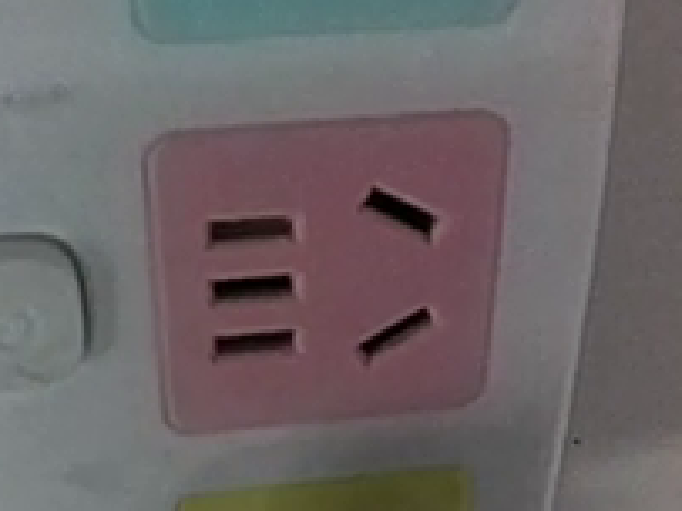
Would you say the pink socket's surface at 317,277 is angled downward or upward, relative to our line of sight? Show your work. Normal (right, down, forward): [0.22, 0.48, -0.85]
Result: Downward.
